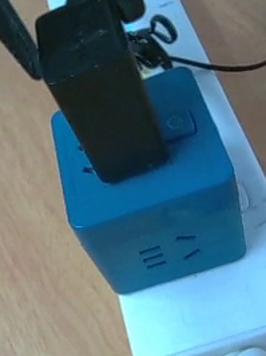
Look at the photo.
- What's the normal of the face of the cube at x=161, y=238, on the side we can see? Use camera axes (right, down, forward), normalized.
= [0.20, 0.76, -0.62]
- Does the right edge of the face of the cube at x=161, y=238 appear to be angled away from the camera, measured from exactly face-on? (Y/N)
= Y
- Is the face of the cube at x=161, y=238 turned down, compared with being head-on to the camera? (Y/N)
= Y
